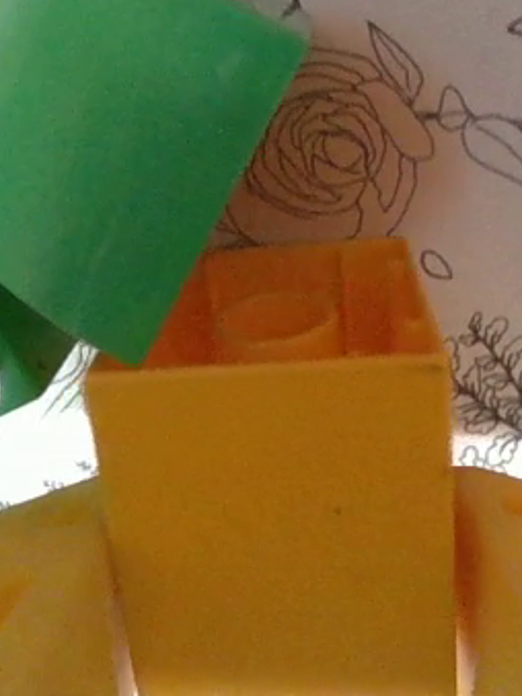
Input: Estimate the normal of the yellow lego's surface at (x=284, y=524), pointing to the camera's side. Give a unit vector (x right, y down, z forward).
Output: x=-0.08, y=0.40, z=-0.91
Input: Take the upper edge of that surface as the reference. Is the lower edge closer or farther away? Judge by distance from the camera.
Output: farther away
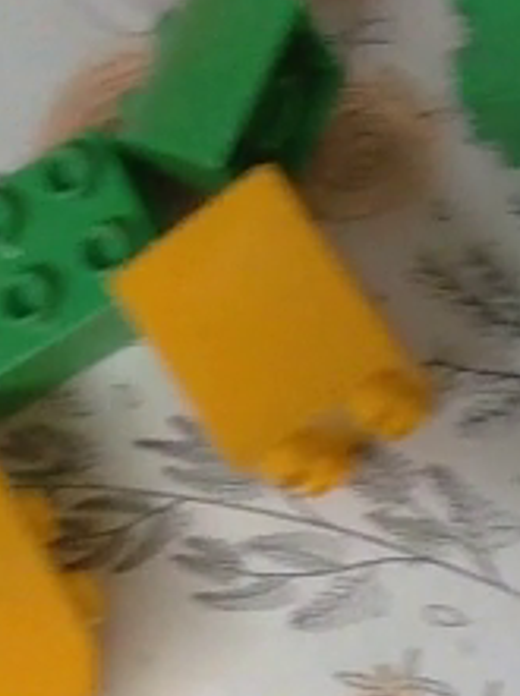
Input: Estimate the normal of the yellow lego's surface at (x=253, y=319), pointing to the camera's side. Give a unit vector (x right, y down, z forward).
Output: x=-0.31, y=-0.19, z=-0.93
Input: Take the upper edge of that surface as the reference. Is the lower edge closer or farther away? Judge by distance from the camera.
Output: closer
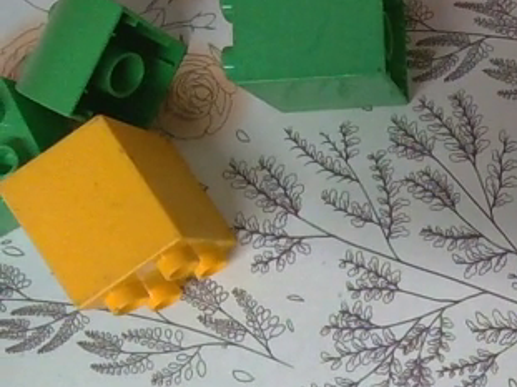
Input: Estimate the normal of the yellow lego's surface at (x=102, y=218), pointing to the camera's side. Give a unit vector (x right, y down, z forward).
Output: x=-0.38, y=-0.11, z=-0.92
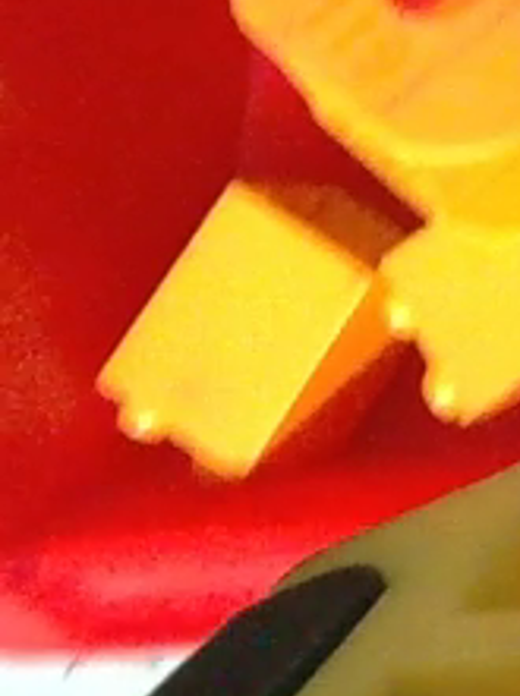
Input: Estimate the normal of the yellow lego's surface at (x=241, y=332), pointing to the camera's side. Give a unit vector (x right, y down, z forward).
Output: x=-0.54, y=0.06, z=-0.84
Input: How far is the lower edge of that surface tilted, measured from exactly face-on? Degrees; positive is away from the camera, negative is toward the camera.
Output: 3
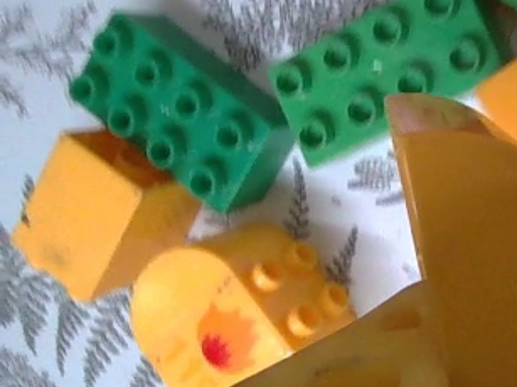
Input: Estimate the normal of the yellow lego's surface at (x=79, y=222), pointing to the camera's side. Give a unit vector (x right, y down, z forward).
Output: x=-0.54, y=0.19, z=-0.82
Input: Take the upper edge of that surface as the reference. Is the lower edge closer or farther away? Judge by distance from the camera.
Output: farther away
